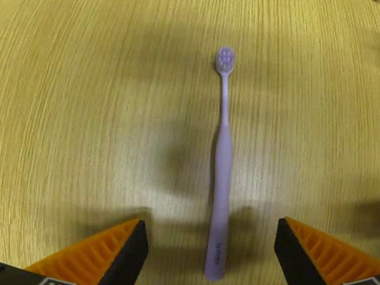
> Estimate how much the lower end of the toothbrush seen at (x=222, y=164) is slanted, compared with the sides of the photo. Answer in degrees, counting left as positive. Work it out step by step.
Ends: lower (x=216, y=281); upper (x=226, y=46)
Result: 2
